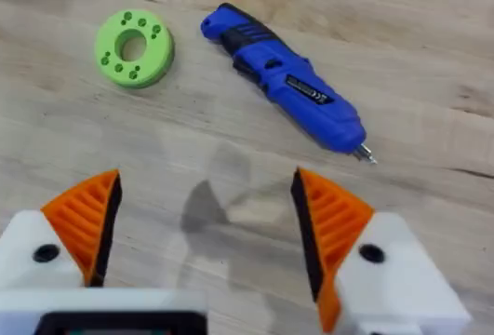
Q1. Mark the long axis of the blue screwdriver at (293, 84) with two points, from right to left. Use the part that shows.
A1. (374, 164) and (214, 6)

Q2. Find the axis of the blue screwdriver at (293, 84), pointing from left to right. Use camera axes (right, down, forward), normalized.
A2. (0.67, 0.74, -0.10)

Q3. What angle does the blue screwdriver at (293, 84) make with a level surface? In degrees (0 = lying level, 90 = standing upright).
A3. 3°

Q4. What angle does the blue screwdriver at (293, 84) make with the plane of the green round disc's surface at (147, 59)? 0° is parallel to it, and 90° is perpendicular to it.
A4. 3°

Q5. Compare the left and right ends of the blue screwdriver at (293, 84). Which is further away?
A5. left

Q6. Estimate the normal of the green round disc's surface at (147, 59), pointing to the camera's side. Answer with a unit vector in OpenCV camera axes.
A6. (-0.02, -0.06, -1.00)

